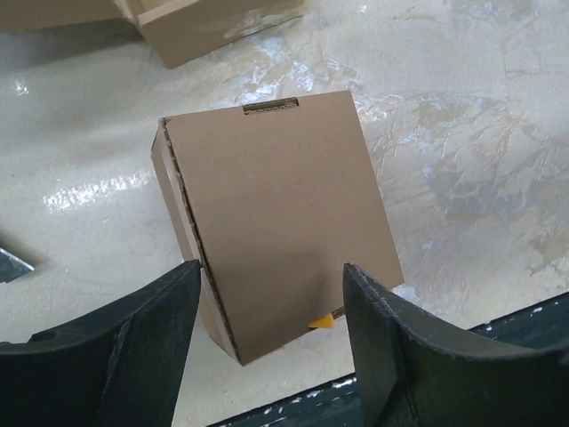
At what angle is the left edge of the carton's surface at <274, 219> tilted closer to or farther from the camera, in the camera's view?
21° closer.
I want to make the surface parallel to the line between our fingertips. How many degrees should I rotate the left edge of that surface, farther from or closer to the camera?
Turn it 23° farther from the camera.
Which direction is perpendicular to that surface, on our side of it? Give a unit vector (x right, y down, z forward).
x=0.39, y=-0.08, z=-0.92
